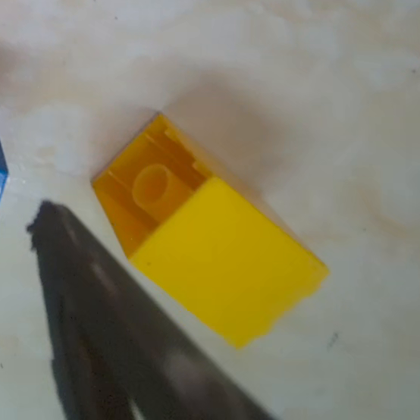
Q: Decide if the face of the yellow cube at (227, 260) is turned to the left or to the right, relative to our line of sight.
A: to the right
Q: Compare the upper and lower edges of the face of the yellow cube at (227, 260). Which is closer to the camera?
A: the upper edge
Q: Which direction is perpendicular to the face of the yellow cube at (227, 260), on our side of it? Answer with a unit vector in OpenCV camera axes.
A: x=0.37, y=0.55, z=-0.75
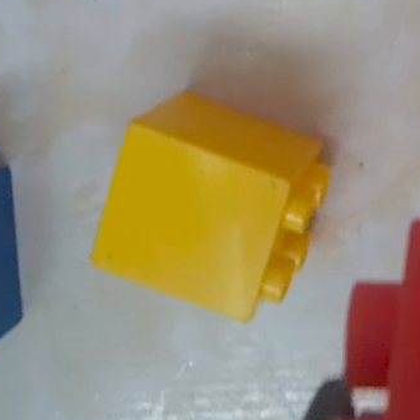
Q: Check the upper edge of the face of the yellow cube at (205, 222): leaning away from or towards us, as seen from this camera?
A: towards us
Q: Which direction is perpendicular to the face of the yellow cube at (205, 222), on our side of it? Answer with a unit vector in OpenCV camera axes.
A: x=-0.34, y=0.31, z=-0.89
